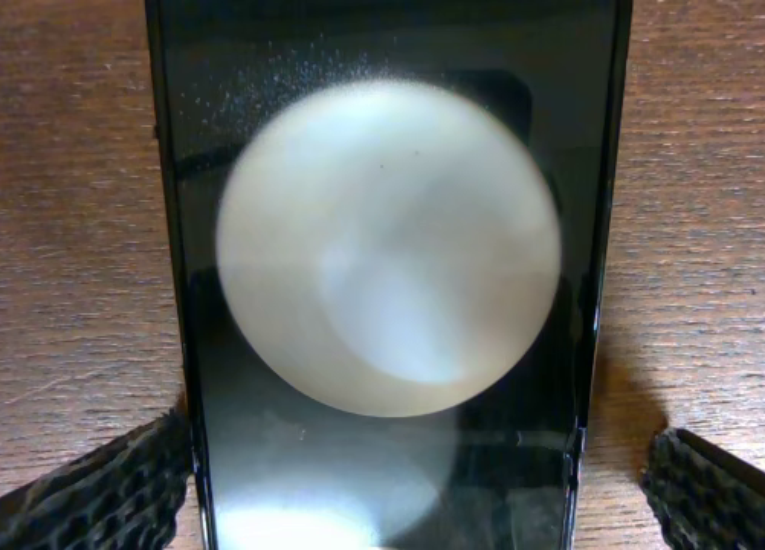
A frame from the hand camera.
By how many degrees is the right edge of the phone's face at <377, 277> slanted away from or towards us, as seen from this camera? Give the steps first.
Normal (right, down, forward): (-0.08, 0.23, -0.97)
Result: Towards by 5°.
